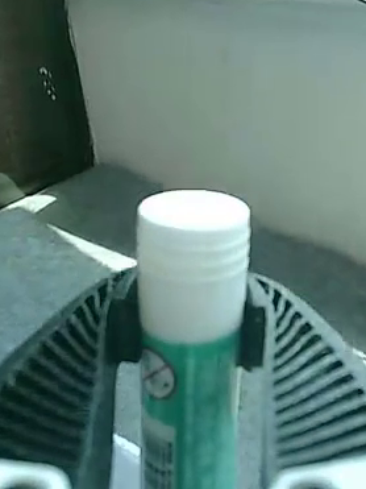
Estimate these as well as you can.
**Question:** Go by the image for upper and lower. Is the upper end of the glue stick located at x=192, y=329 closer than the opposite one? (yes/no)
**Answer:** Yes

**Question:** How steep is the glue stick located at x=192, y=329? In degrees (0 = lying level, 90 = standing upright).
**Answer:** 76 degrees

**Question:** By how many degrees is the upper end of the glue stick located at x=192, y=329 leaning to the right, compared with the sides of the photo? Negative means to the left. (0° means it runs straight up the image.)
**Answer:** 1

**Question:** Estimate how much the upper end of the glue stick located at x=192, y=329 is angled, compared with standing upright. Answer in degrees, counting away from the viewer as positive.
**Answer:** 11

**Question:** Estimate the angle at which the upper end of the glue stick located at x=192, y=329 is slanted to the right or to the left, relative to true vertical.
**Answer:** To the right by 9 degrees

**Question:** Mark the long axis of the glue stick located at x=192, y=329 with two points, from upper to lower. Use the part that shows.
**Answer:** x=195, y=190 and x=188, y=488

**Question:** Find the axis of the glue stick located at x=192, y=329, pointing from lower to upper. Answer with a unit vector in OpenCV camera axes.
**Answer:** [0.01, -0.94, -0.35]

